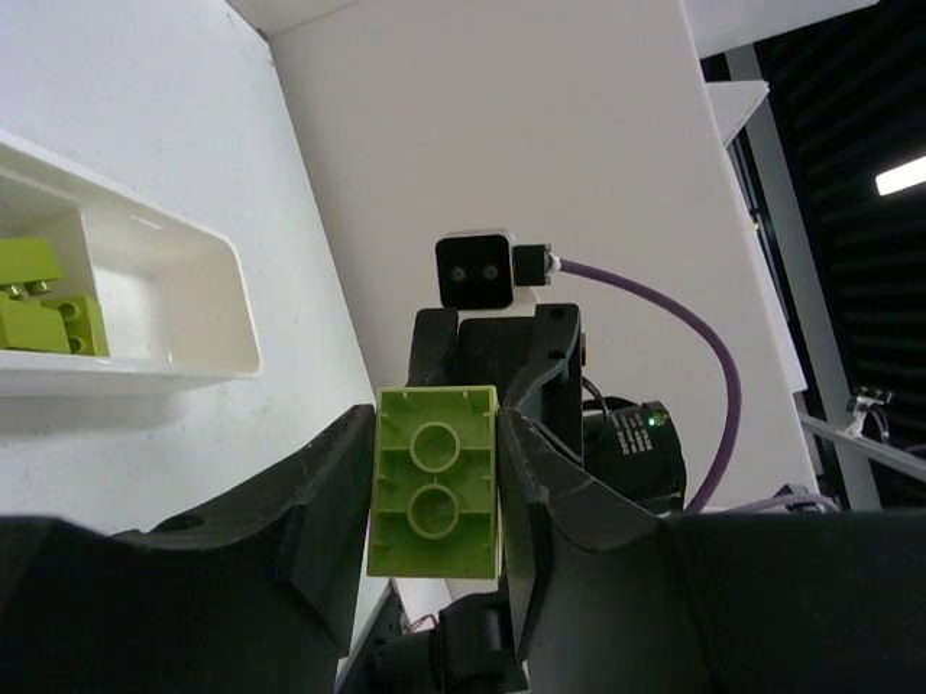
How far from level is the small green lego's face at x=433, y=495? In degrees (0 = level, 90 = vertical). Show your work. Normal (right, down, forward): (-0.12, -0.44, -0.89)
Up: (0.95, -0.29, -0.14)
Result: 82 degrees
